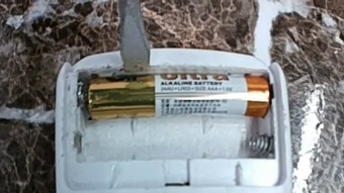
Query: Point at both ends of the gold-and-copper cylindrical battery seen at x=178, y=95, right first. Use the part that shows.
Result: x=270, y=96 and x=86, y=100
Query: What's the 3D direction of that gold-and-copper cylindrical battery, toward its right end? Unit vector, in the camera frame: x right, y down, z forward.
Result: [1.00, -0.03, 0.05]
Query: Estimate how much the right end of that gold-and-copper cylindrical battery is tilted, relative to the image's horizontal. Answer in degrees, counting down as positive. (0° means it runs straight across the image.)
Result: -1
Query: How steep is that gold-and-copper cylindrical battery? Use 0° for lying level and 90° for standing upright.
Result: 2°
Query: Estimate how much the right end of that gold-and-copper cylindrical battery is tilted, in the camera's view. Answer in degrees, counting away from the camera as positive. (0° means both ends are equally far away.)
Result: 4
